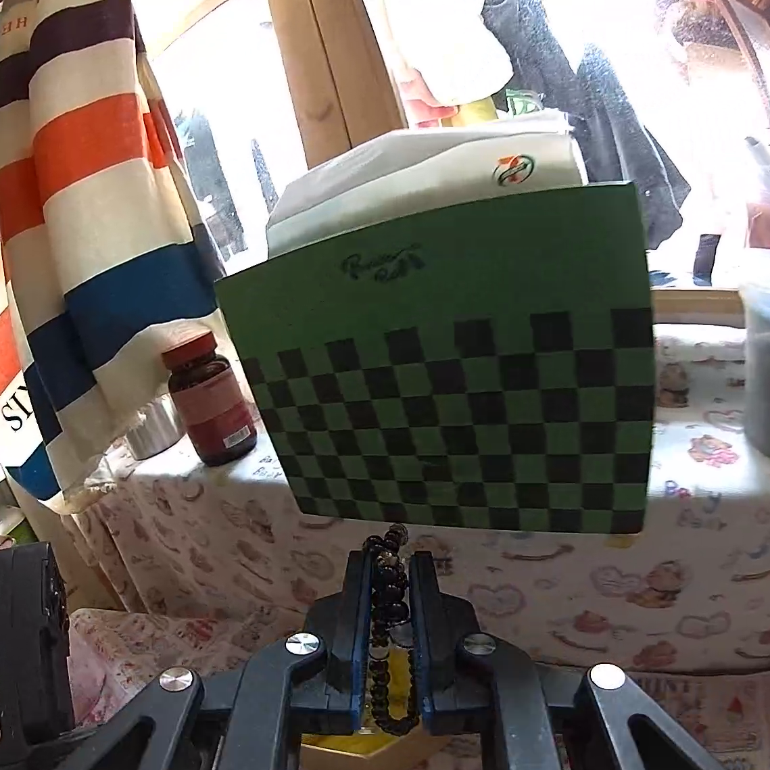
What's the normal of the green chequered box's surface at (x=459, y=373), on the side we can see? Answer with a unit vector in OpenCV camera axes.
(-0.40, 0.40, -0.82)
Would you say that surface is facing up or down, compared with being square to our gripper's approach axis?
down
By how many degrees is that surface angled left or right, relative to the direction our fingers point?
left by 25°
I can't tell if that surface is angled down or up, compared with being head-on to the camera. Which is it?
down
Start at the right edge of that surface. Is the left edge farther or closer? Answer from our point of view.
farther
